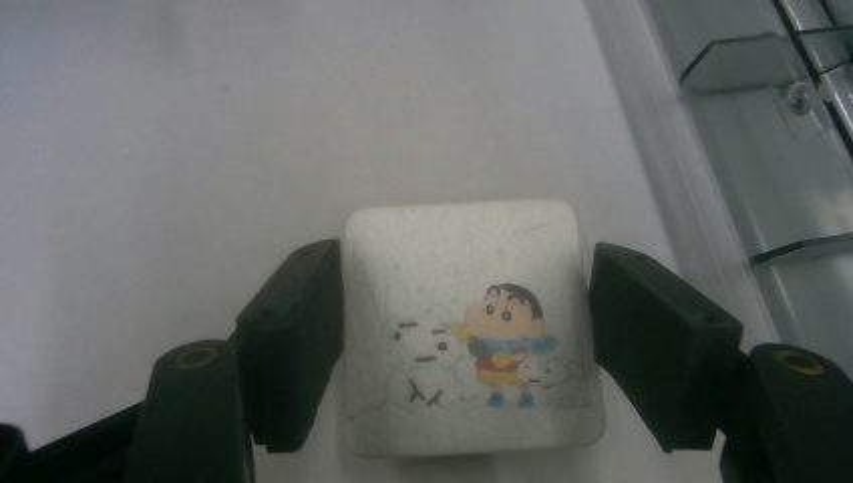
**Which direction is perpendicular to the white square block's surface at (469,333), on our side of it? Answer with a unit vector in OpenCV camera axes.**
x=0.00, y=-0.25, z=-0.97

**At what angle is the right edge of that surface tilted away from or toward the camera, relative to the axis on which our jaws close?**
0°

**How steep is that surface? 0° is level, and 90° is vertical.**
4°

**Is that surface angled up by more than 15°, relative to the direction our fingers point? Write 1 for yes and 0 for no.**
1

